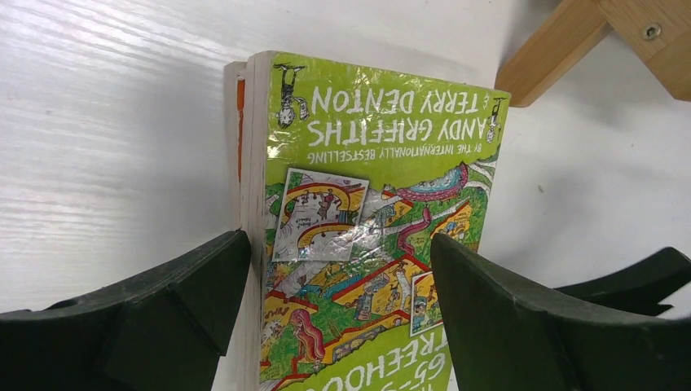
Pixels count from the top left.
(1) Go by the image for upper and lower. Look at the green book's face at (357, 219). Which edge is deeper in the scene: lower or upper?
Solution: the lower edge
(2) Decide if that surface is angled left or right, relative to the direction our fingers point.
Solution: right
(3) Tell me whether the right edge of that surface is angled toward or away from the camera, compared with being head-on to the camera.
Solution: away from the camera
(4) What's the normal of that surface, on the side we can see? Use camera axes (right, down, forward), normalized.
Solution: (0.50, 0.24, -0.83)
